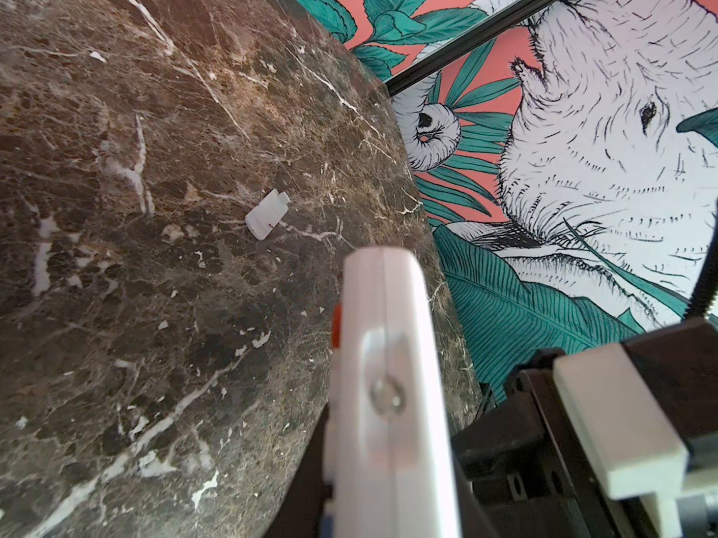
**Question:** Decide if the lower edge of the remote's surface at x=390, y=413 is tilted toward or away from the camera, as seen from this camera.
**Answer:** toward the camera

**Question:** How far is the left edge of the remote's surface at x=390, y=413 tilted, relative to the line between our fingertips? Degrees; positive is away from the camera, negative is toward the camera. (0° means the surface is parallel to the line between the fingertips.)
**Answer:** 0

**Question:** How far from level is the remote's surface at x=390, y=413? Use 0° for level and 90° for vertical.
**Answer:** 57 degrees

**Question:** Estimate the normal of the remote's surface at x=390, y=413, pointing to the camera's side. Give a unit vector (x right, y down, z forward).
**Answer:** [-0.03, -0.53, -0.85]

